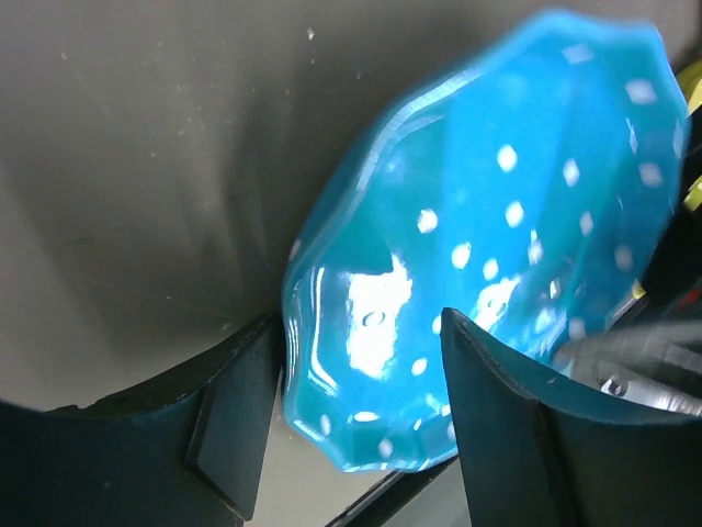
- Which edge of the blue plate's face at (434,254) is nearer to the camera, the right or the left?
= the left edge
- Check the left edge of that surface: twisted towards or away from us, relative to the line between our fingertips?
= towards us
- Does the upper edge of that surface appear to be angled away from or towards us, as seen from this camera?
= towards us
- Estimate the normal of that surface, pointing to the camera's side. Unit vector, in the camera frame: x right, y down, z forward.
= (0.51, 0.36, -0.78)
